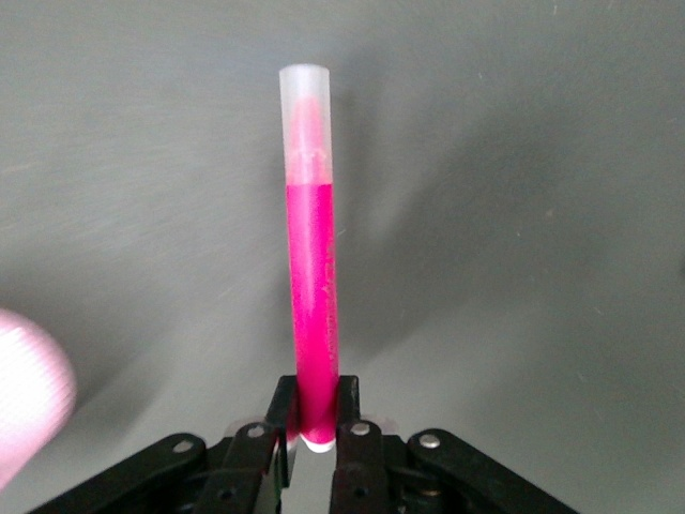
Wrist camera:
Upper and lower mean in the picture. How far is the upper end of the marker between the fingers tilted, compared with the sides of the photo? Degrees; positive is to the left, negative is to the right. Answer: 2
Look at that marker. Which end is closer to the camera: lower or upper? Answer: the upper end
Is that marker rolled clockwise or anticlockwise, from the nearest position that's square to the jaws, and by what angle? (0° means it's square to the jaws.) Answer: 0°
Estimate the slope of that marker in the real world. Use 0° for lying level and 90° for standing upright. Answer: 5°
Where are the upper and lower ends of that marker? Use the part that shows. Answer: (304,64) and (321,452)
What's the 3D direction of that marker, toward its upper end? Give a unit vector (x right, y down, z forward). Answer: x=-0.03, y=-0.98, z=-0.18
